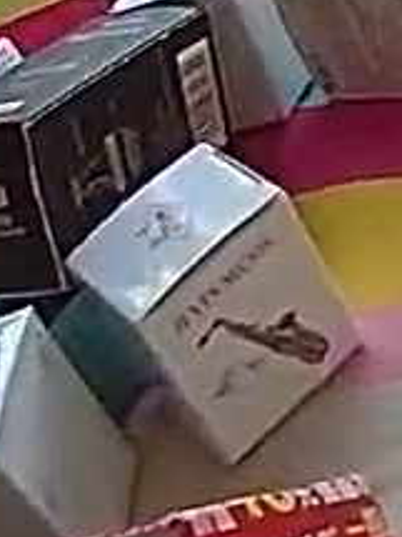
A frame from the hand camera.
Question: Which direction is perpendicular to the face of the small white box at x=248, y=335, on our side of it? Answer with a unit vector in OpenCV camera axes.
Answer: (0.44, 0.29, -0.85)

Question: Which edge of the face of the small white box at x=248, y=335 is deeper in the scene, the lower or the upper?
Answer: lower

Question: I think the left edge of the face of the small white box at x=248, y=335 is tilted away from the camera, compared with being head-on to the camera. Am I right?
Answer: no

